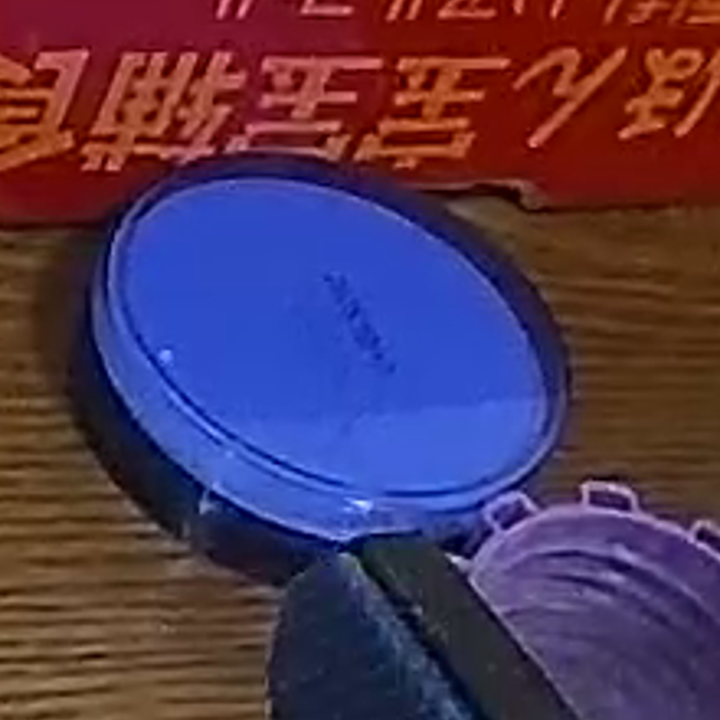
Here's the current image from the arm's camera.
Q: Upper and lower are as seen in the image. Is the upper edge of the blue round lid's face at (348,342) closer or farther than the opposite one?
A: farther
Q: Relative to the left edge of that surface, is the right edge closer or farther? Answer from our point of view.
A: farther
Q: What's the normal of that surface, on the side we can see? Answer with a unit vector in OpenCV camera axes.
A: [0.33, -0.71, -0.62]
